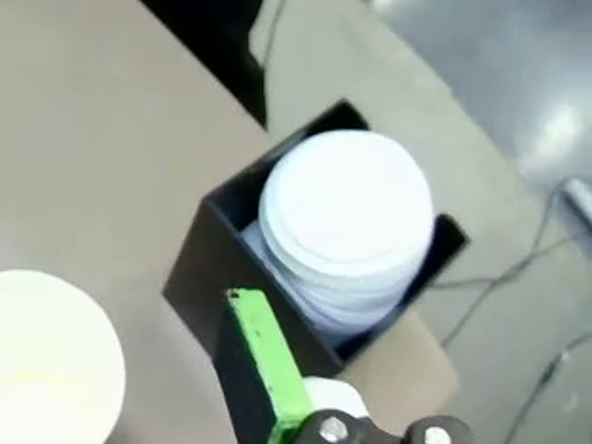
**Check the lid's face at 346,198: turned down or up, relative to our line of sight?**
Up.

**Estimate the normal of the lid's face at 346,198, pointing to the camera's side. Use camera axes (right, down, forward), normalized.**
(-0.01, -0.52, -0.85)

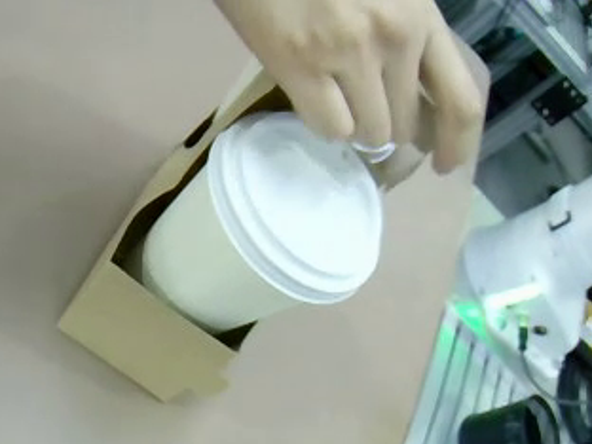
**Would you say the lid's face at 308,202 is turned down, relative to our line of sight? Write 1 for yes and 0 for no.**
0

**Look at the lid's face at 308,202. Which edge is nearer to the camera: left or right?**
Left.

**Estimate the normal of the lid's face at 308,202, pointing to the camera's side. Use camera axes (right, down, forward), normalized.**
(0.57, -0.38, -0.73)

